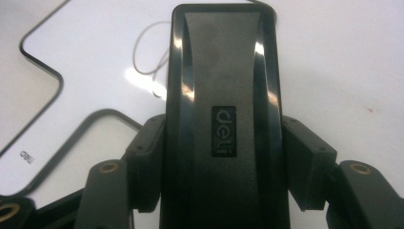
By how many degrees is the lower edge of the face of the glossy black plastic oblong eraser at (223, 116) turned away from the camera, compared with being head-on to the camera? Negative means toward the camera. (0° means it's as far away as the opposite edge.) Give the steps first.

Normal (right, down, forward): [-0.06, -0.20, -0.98]
Result: -11

